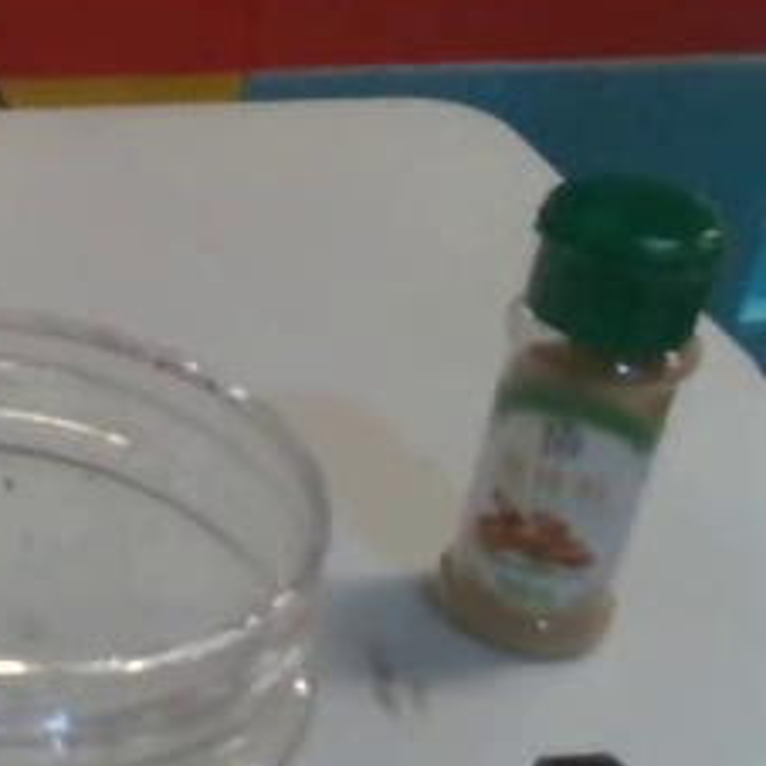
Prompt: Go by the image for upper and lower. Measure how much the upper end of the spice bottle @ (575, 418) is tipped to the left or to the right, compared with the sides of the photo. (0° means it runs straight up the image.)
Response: Right by 15 deg

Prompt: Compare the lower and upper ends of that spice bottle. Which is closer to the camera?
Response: Upper

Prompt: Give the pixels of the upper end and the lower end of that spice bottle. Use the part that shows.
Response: (641, 179) and (511, 650)

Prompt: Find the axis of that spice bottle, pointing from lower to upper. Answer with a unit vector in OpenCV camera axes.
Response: [0.17, -0.87, -0.45]

